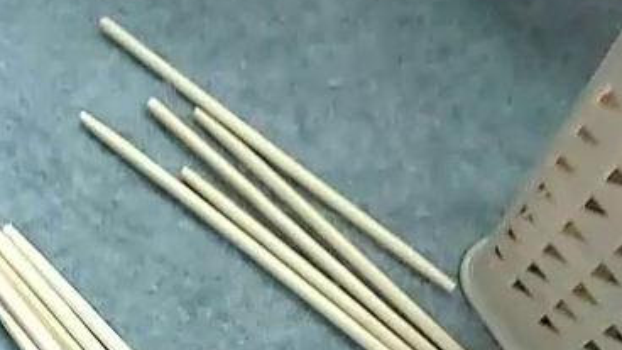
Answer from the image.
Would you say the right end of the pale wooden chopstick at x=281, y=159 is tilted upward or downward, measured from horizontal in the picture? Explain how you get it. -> Ends: right x=453, y=289; left x=100, y=21
Result: Down.
